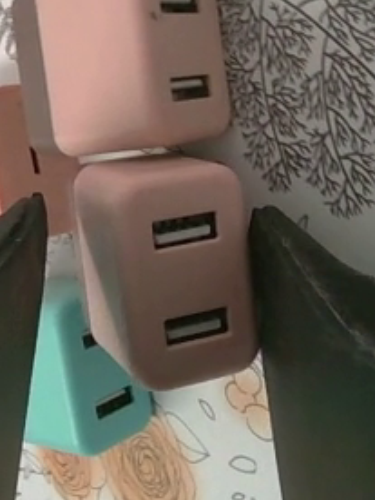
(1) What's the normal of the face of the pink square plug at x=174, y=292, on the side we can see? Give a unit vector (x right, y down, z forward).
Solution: x=0.26, y=0.19, z=-0.95
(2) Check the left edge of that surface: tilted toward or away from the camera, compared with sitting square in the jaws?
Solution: toward the camera
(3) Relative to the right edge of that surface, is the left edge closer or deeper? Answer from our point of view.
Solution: closer
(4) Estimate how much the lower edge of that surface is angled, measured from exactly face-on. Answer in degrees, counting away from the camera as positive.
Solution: 15
